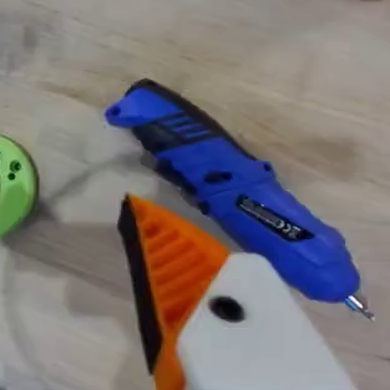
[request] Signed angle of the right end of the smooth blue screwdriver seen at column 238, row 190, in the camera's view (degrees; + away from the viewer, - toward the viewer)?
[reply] 7
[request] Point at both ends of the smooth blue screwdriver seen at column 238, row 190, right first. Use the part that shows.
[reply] column 376, row 317 and column 127, row 89
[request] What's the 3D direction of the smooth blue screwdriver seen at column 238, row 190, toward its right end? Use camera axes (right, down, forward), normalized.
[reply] [0.69, 0.72, 0.07]
